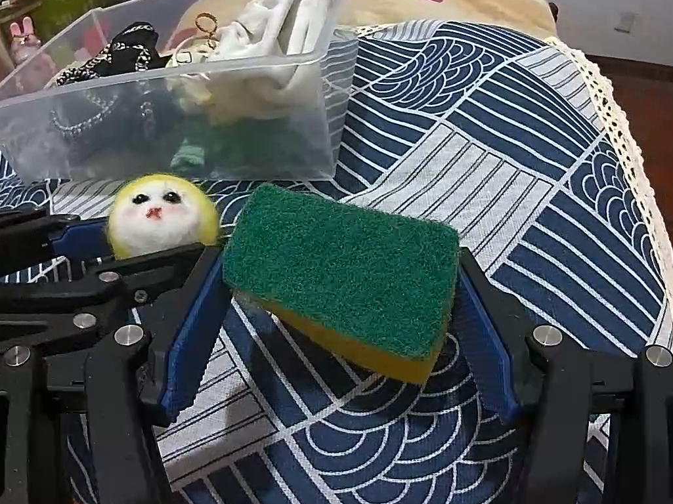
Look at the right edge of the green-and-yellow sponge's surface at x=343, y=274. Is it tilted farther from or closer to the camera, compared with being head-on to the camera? closer
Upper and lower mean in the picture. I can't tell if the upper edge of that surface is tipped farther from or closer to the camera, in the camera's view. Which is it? farther
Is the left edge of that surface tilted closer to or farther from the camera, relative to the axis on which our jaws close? farther
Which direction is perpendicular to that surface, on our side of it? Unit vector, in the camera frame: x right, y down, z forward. (-0.19, -0.36, -0.91)
